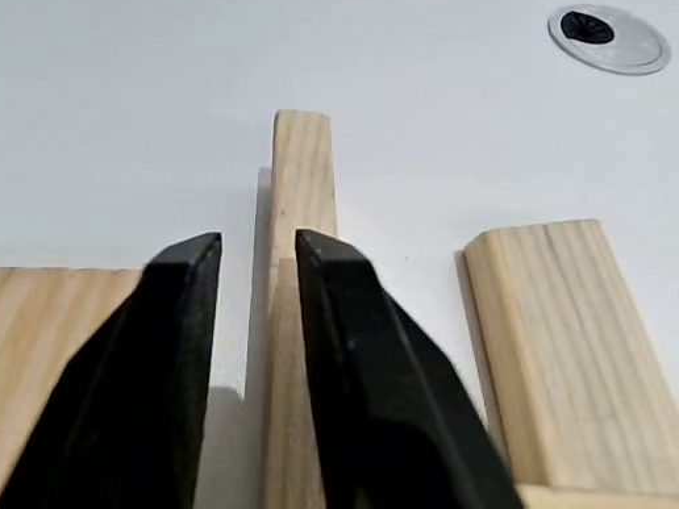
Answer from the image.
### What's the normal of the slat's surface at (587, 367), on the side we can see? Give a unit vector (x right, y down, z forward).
[0.13, -0.44, -0.89]

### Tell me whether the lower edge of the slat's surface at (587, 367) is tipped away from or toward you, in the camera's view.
Toward.

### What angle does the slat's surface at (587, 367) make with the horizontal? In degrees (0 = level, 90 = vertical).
1°.

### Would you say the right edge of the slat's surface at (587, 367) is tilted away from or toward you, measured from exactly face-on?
Away.

